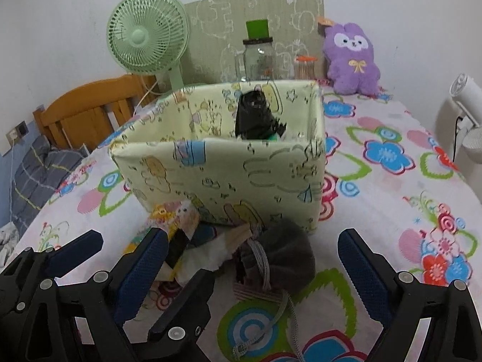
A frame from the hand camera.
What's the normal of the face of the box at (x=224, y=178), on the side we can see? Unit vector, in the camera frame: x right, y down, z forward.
x=-0.23, y=0.66, z=-0.71
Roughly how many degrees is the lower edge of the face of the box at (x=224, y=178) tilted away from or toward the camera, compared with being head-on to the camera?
43° away
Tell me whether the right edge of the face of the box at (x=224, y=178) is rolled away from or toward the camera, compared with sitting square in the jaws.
Toward
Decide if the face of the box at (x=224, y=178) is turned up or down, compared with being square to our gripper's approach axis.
Down
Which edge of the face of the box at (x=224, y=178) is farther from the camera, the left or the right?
Left
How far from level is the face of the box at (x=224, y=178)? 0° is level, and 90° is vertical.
89°
